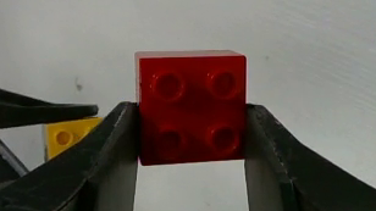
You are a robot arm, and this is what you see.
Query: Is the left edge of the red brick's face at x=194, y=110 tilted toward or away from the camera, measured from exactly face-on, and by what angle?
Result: 5° toward
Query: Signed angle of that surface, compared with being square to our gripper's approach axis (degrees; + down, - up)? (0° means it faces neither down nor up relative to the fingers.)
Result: -44
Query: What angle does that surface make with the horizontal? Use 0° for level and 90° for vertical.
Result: 47°
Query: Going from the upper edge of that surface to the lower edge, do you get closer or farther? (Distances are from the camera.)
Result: farther
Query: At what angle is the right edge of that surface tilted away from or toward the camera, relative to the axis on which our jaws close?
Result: 6° away
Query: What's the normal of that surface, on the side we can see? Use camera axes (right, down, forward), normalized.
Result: [0.08, 0.20, -0.98]
